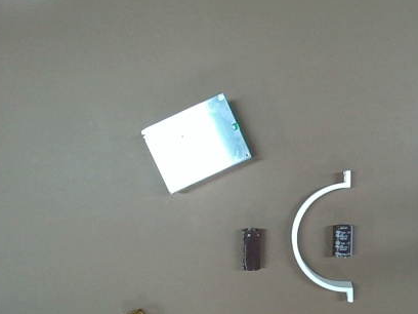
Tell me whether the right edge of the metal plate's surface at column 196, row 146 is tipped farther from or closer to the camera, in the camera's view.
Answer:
closer to the camera
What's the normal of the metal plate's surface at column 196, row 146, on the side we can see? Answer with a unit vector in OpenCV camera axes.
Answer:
(-0.18, -0.03, -0.98)
